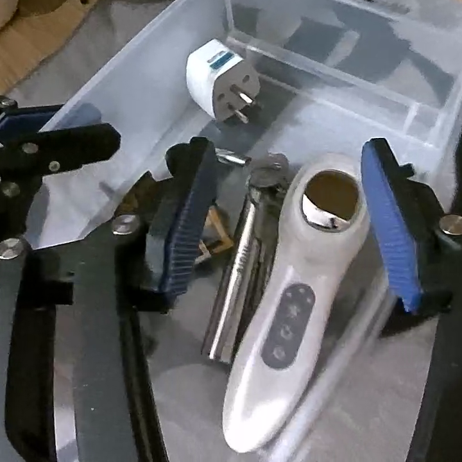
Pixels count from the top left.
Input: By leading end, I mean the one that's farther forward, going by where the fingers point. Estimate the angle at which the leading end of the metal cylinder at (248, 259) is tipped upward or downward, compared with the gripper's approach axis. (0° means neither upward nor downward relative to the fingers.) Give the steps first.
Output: Ends: upper (278, 154); lower (218, 362)
Axis, lower to upper (right, down, forward): [0.29, -0.93, 0.23]
Fingers: [0.12, -0.65, 0.75]
Result: 34 degrees up
